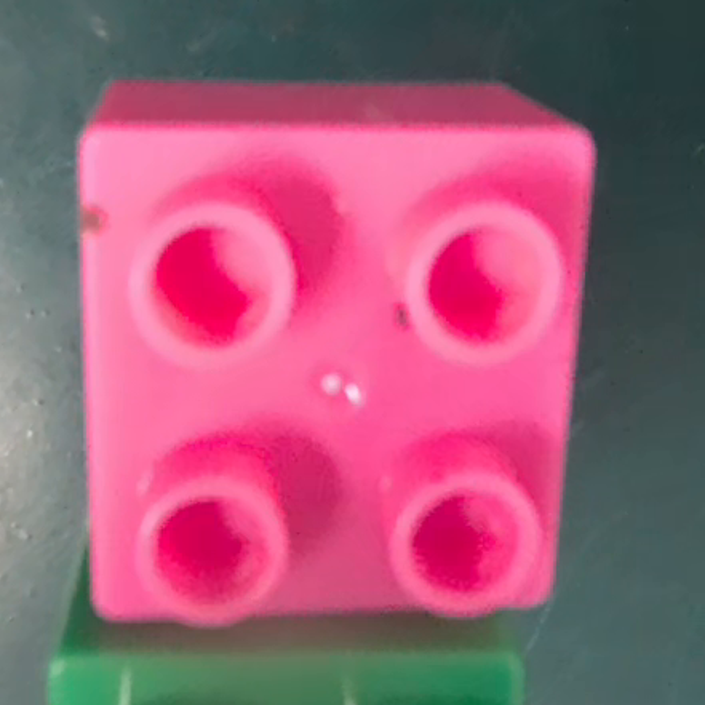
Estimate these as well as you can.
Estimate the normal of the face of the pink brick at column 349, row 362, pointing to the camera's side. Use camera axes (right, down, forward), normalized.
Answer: (0.13, 0.29, -0.95)
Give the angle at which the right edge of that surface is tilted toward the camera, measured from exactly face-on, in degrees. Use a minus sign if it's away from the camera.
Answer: -8
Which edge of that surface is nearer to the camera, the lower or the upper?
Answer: Upper
